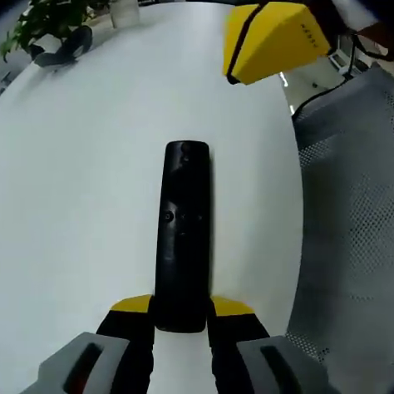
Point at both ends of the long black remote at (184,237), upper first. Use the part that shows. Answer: (187,140) and (181,332)
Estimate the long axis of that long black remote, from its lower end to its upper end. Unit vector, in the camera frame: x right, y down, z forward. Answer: (0.01, -0.96, 0.29)
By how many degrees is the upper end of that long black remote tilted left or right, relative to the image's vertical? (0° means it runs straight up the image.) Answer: right by 2 degrees
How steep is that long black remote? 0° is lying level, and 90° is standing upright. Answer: 2 degrees
